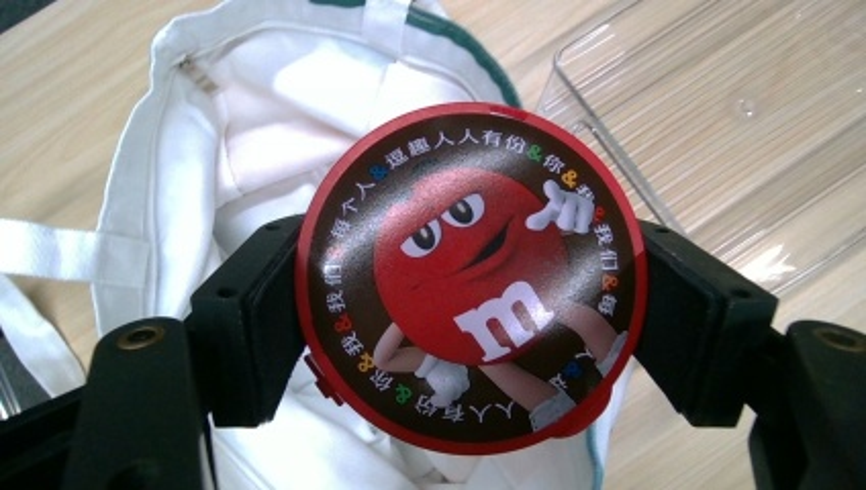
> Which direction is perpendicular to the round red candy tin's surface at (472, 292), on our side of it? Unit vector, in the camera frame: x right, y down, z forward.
(0.00, -0.02, -1.00)
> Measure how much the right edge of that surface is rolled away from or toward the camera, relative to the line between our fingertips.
0 degrees
